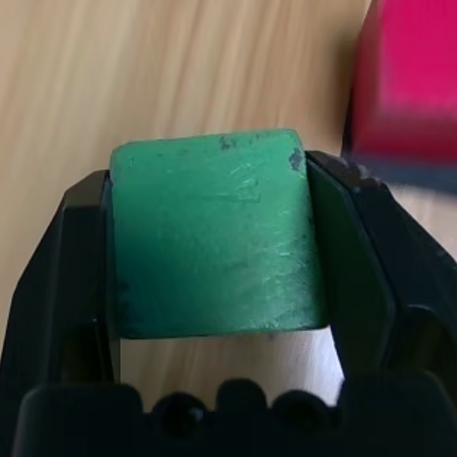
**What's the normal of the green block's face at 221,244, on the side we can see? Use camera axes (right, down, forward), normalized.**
x=0.03, y=-0.16, z=-0.99

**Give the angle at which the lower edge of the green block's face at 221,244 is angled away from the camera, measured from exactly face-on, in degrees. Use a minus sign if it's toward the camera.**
-7

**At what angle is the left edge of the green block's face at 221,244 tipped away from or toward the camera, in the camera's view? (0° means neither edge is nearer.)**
1 degree toward.

